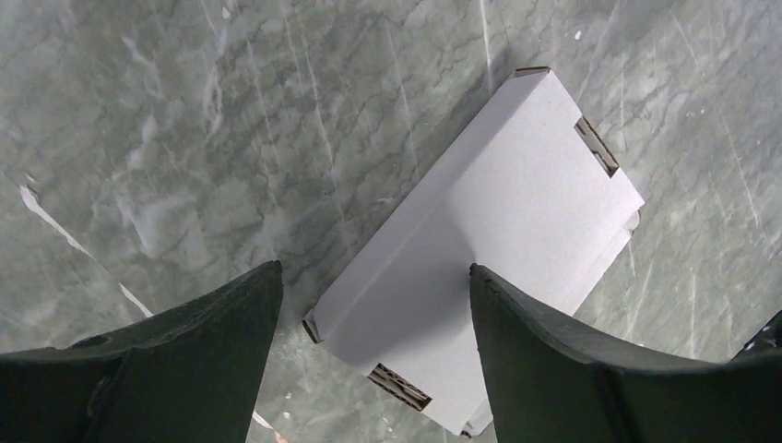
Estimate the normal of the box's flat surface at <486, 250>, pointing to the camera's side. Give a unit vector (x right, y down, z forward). [0.30, 0.20, -0.93]
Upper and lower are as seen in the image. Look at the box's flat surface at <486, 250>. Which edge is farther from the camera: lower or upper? lower
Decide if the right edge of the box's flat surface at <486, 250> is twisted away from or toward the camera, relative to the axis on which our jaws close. away
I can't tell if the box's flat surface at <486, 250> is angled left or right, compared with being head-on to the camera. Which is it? right
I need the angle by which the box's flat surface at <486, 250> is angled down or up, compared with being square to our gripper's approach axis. 39 degrees up
